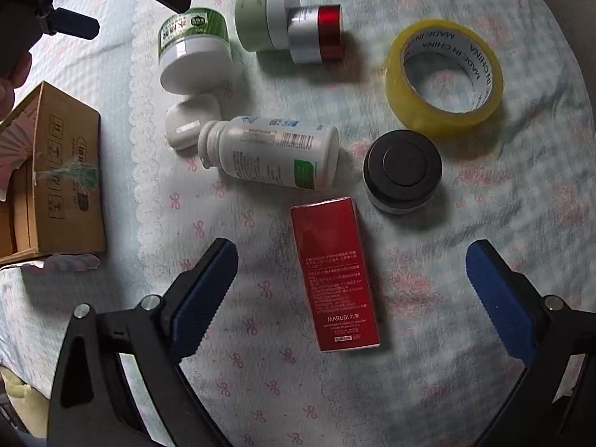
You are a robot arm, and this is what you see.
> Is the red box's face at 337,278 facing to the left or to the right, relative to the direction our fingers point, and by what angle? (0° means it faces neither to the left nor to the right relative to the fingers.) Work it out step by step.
Normal (right, down, forward): (-0.23, 0.02, -0.97)
Fingers: (0.17, -0.45, 0.87)
Result: left by 3°
